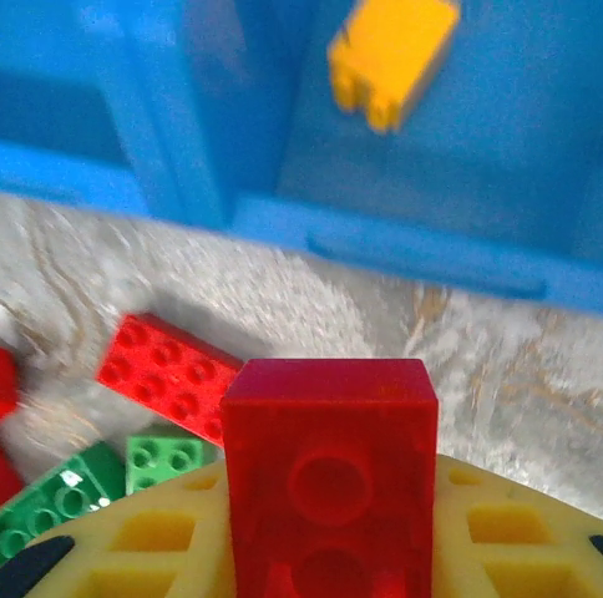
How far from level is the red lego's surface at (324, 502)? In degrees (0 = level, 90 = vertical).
6 degrees
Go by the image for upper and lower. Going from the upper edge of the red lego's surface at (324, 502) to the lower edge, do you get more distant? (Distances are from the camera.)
yep
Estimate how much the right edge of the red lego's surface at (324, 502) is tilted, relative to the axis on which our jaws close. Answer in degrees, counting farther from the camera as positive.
-3
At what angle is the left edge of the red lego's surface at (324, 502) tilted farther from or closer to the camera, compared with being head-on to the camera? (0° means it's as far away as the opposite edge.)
farther by 4 degrees
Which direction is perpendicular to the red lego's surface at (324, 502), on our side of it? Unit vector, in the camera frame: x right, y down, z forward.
[-0.10, 0.13, -0.99]
